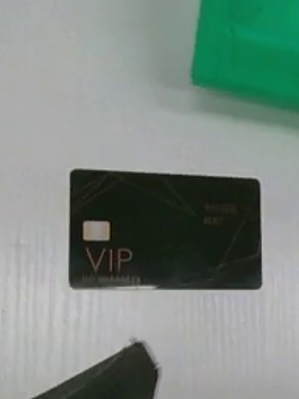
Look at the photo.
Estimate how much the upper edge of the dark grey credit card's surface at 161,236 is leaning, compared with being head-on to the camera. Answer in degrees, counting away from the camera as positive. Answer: 12
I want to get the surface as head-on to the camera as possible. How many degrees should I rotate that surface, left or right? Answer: turn it left by 2°
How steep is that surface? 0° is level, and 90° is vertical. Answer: 0°
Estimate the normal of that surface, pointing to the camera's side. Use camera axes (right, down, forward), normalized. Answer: x=0.02, y=-0.26, z=-0.97
